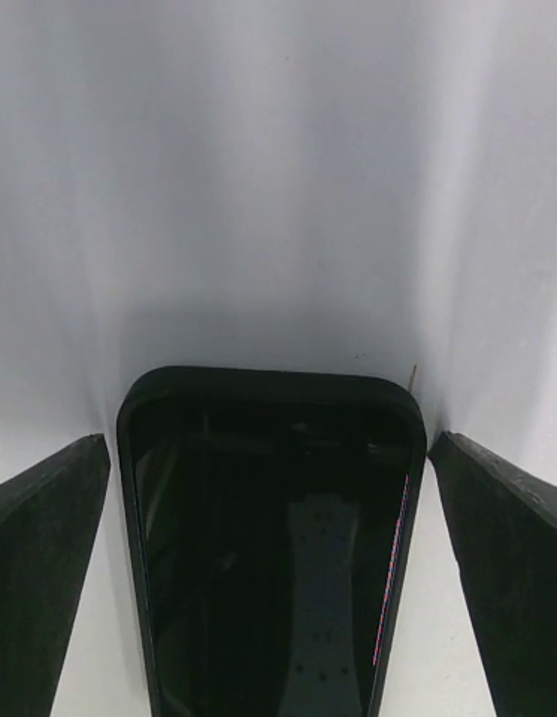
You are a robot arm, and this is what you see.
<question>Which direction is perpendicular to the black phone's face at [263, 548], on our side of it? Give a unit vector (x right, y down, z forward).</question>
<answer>x=-0.04, y=0.42, z=-0.91</answer>
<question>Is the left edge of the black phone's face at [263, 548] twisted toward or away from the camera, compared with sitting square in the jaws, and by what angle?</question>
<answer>away by 2°</answer>
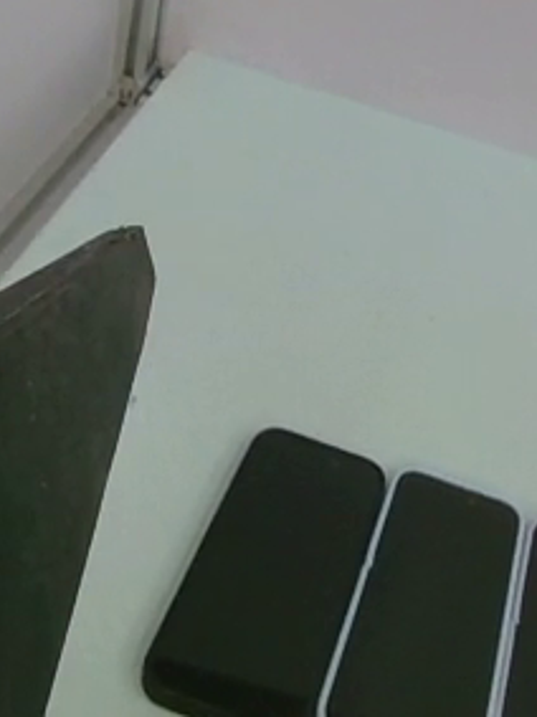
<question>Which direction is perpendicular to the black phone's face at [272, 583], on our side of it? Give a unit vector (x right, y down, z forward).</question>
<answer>x=0.17, y=-0.68, z=-0.71</answer>
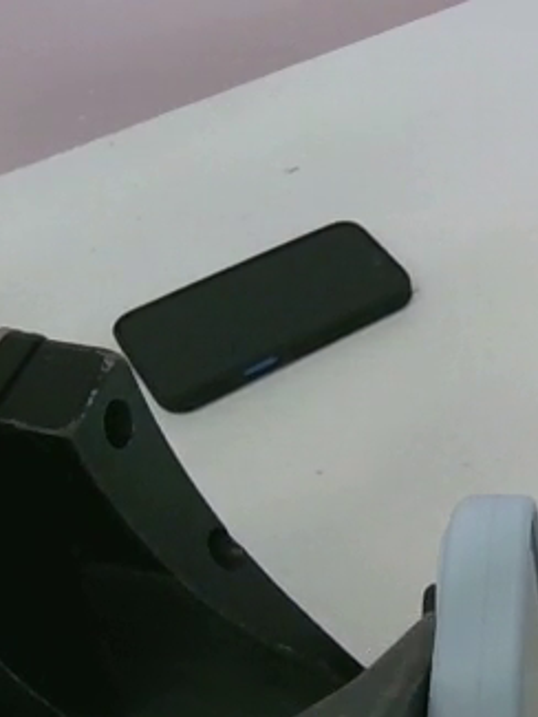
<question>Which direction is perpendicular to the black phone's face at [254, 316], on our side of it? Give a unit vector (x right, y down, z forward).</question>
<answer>x=-0.22, y=-0.69, z=-0.69</answer>
